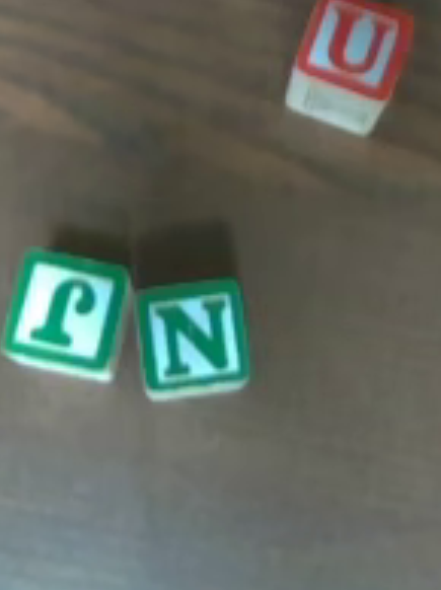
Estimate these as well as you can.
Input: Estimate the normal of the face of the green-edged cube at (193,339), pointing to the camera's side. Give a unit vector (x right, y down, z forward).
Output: [0.01, -0.14, -0.99]
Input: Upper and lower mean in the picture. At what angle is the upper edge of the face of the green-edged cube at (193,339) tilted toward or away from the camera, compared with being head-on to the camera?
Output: 6 degrees away from the camera.
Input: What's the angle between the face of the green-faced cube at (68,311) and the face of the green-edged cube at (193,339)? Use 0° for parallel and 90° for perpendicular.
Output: 2 degrees.
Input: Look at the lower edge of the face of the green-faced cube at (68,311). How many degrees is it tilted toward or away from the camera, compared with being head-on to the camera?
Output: 8 degrees toward the camera.
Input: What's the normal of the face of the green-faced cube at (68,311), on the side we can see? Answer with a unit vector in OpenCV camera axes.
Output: [0.03, -0.16, -0.99]
